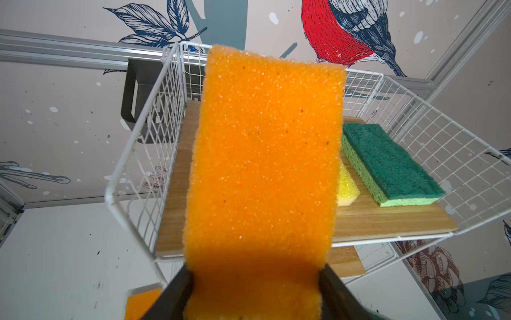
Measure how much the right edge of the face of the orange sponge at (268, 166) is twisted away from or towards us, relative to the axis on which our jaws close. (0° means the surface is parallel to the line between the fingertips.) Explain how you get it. Normal (right, down, forward): [0.05, -0.04, -1.00]
Line between the fingertips: [1.00, 0.00, 0.02]
Result: Away from us by 2°.
